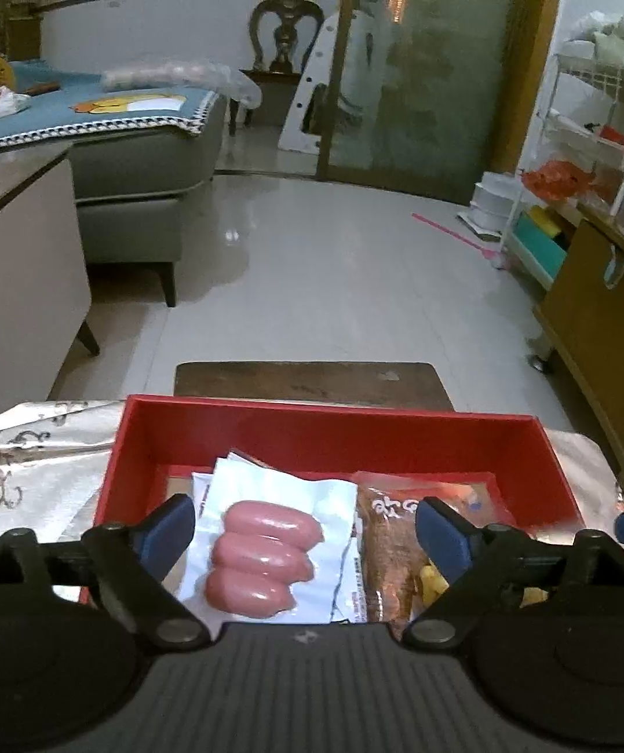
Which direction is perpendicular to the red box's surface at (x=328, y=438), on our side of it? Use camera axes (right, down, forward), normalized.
x=0.07, y=0.64, z=-0.76
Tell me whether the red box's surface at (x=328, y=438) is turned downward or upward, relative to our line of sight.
downward
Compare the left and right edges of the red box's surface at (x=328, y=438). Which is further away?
the right edge
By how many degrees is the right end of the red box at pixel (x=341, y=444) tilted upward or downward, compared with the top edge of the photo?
4 deg downward
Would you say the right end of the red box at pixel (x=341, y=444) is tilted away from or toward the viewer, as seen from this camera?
away from the viewer
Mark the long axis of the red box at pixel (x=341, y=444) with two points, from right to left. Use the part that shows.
(x=583, y=454) and (x=98, y=424)
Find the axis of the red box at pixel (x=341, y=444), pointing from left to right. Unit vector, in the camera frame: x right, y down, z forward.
x=0.99, y=0.09, z=0.13
